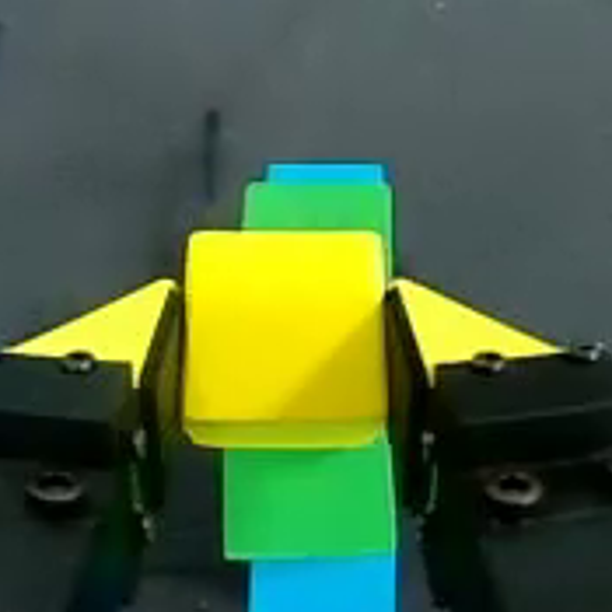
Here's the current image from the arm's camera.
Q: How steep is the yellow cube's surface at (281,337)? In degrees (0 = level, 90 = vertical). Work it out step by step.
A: Normal (right, down, forward): x=-0.01, y=-0.22, z=-0.98
Up: x=-0.04, y=-0.29, z=-0.96
Result: 5 deg
